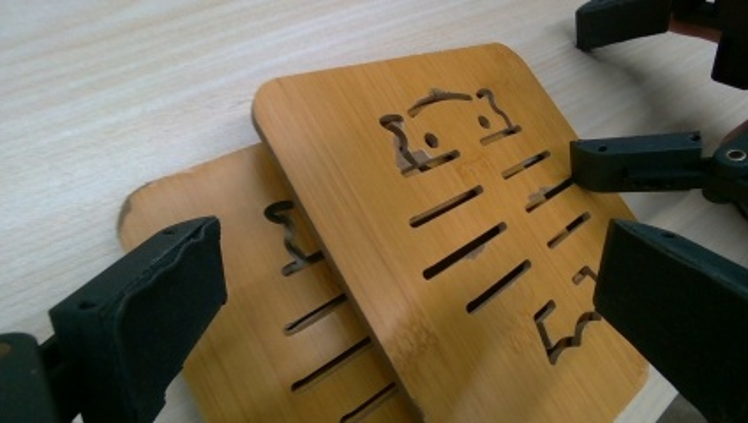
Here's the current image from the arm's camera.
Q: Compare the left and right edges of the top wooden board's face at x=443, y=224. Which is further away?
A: The right edge
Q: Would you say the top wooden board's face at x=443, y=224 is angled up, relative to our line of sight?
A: Yes
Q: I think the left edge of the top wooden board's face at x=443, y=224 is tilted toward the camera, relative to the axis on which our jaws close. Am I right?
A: Yes
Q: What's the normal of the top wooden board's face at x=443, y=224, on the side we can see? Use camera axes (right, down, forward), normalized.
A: (0.40, -0.37, -0.83)
